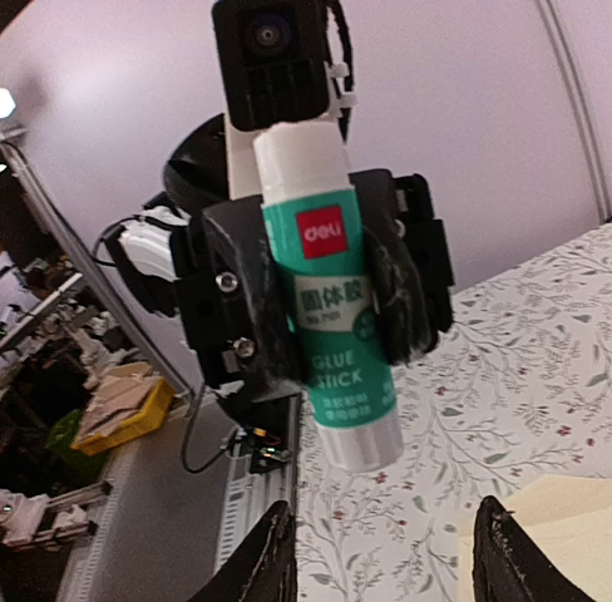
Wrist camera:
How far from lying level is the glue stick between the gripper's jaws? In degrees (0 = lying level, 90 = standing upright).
67°
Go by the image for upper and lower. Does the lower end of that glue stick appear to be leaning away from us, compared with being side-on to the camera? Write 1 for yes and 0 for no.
1
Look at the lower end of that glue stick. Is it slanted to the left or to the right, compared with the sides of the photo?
Right
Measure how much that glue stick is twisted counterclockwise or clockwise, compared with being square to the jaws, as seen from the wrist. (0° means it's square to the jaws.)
CCW by 11°
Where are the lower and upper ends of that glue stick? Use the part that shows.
x=372, y=470 and x=290, y=121
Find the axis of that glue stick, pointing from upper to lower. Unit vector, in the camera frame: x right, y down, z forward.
(0.24, 0.96, 0.16)
